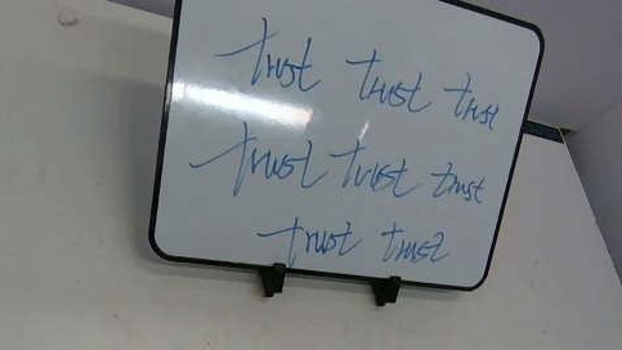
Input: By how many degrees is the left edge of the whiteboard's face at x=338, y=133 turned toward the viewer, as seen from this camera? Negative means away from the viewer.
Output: 31
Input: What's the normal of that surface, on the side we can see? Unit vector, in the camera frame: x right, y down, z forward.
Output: [0.47, 0.01, -0.88]
